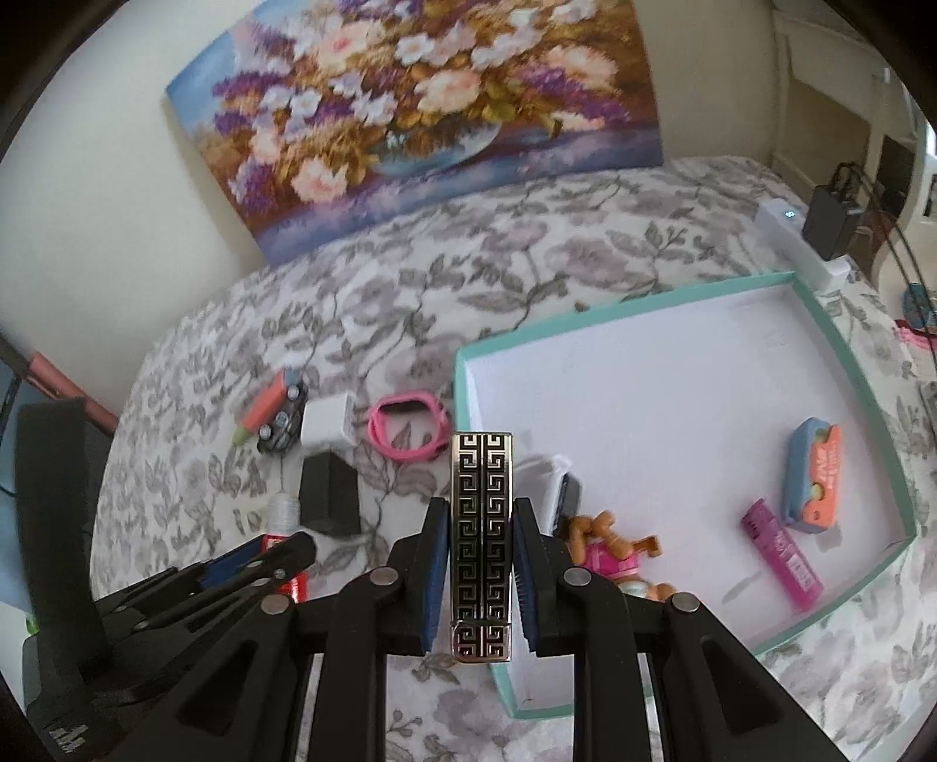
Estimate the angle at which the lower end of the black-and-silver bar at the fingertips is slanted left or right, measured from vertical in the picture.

1 degree left

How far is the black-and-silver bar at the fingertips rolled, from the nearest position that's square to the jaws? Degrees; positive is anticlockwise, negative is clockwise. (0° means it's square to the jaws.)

0

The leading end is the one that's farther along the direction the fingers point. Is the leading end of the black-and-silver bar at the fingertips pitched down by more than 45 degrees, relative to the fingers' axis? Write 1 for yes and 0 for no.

0

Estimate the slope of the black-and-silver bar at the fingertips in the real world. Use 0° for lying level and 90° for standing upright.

16 degrees

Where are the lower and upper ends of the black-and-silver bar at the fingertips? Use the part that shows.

(479, 664) and (481, 431)

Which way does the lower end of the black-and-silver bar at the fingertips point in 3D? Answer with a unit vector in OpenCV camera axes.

x=-0.01, y=0.96, z=-0.27

